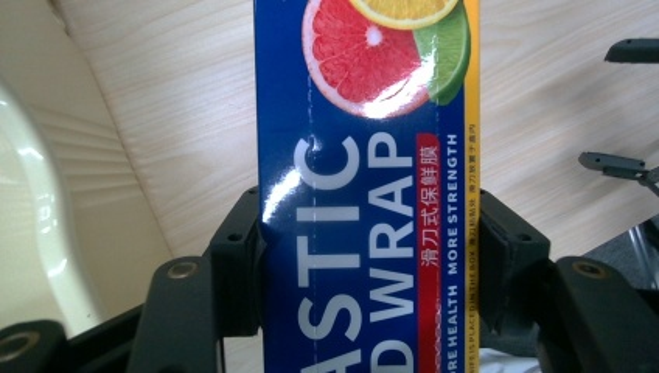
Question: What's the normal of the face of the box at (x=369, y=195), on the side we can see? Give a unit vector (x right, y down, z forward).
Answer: x=0.03, y=0.02, z=-1.00

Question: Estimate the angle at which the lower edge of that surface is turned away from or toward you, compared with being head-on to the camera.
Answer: 2 degrees away

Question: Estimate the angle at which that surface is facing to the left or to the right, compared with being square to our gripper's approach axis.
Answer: 2 degrees right

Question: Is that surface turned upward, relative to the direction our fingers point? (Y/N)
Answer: Y

